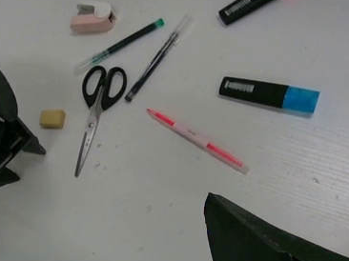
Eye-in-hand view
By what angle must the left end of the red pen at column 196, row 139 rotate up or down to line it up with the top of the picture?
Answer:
turn it 31 degrees down
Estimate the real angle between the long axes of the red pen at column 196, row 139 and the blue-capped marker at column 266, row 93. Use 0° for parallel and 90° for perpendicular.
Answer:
16 degrees
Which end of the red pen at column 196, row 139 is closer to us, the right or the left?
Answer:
right
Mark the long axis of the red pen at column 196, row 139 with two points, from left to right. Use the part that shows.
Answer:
column 147, row 109 and column 248, row 170
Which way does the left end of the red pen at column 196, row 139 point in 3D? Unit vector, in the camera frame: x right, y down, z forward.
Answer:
[-0.79, -0.49, 0.37]
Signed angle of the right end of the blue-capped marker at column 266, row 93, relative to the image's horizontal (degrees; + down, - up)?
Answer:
10
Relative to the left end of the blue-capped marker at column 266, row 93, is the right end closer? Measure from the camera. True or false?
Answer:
true
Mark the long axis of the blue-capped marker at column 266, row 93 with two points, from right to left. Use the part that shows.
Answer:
column 317, row 103 and column 220, row 85
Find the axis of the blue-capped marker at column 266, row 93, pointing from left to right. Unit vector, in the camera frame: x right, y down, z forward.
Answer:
[0.90, 0.24, -0.38]
